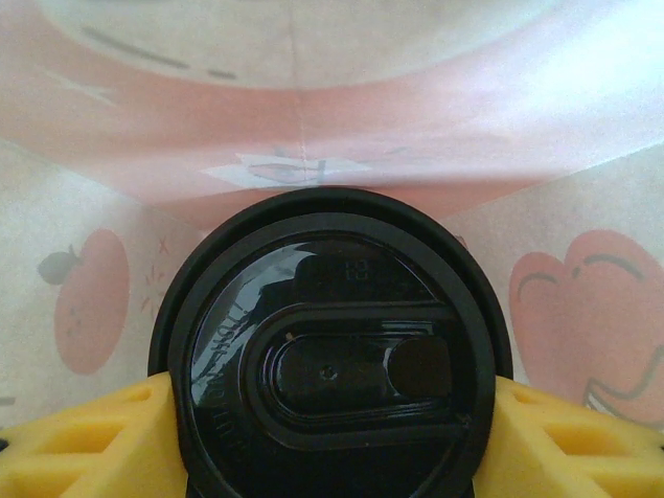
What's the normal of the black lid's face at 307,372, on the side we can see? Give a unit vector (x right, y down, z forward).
x=-0.02, y=-0.15, z=-0.99

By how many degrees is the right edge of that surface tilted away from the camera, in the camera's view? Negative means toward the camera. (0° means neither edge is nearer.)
-4

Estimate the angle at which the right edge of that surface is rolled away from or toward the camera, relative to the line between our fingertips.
Toward by 1°.

